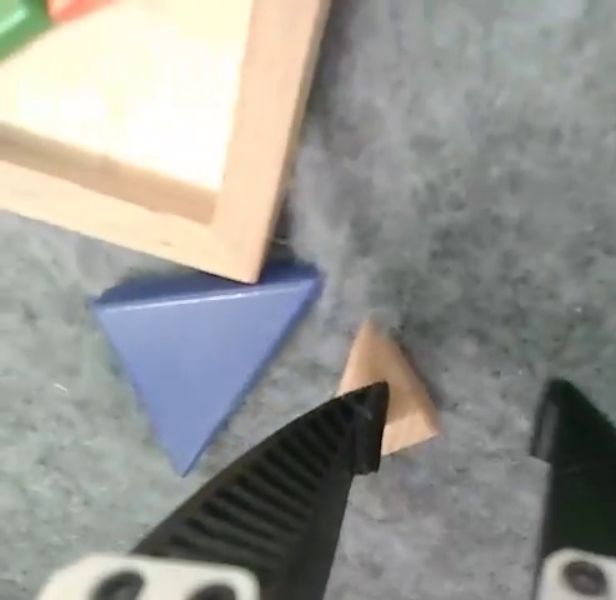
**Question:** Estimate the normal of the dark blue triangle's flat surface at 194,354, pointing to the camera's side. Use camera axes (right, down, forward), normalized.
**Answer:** [-0.17, 0.51, -0.84]

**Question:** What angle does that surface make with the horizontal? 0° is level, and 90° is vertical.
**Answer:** 2 deg

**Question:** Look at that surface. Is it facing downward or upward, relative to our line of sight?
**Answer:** Down

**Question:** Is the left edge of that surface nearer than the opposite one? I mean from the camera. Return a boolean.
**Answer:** False

